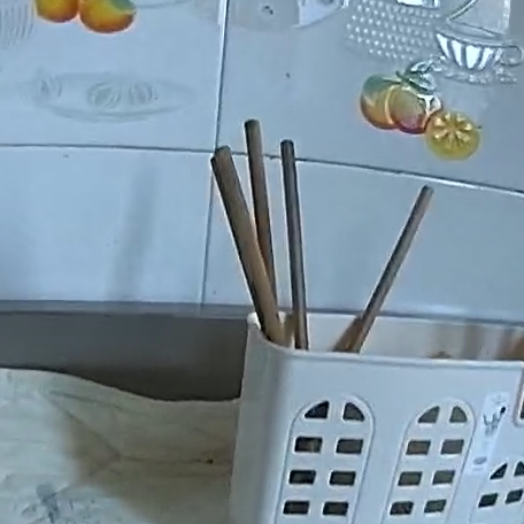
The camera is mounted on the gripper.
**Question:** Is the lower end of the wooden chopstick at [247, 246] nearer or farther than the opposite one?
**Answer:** farther

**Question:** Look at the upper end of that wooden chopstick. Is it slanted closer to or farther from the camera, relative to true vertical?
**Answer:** closer

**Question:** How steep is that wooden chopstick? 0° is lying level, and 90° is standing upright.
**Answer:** 66°

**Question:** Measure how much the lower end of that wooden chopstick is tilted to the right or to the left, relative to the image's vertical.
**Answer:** right by 17°

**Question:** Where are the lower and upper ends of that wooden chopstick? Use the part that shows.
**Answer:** [277, 345] and [216, 147]

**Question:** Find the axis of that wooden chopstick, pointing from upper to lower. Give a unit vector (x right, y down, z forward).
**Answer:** [0.26, 0.88, 0.39]

